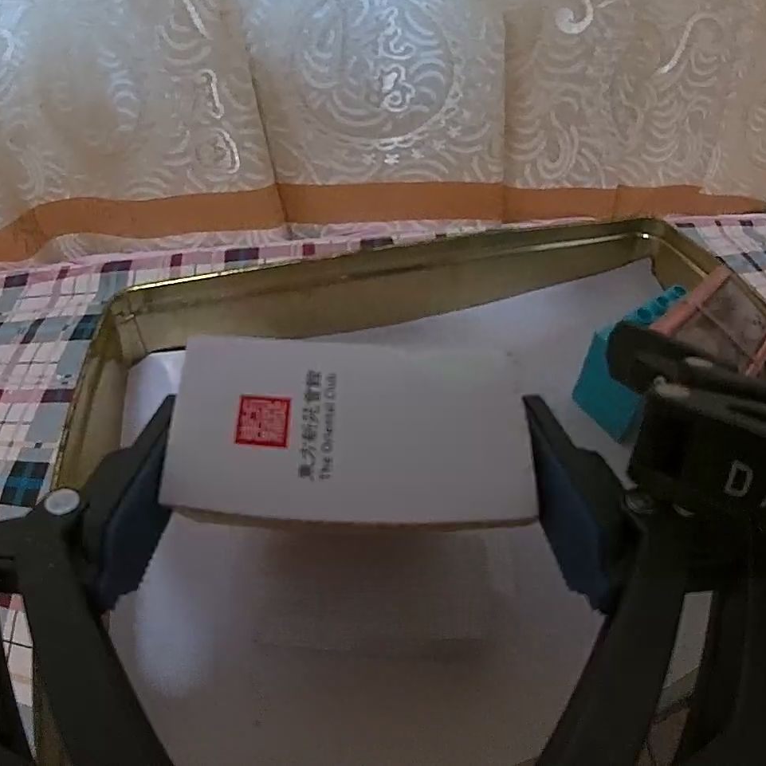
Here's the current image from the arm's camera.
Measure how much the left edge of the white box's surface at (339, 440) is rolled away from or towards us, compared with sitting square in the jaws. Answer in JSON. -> {"direction": "towards", "degrees": 2}
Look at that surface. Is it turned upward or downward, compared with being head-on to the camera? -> Up
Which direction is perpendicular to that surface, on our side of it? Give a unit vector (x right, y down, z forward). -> [0.10, -0.42, -0.90]
